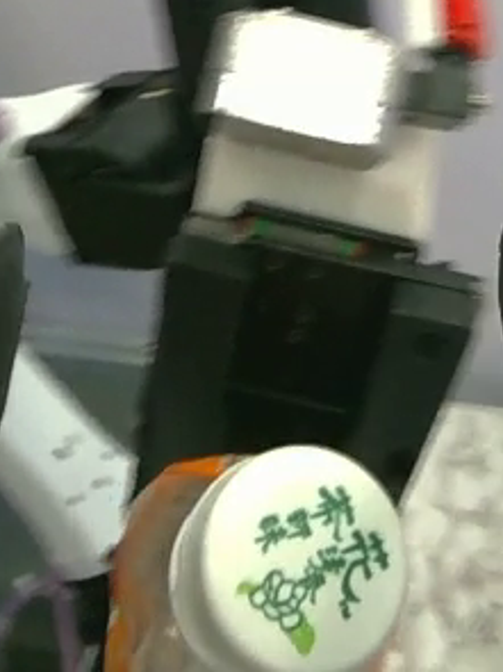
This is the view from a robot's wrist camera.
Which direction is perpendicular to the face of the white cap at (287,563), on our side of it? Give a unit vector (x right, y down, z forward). [0.24, -0.37, -0.90]
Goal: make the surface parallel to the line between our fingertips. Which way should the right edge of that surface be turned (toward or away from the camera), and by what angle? Turn it toward the camera by 18°
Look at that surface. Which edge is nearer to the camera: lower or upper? Lower
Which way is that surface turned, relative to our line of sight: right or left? Right
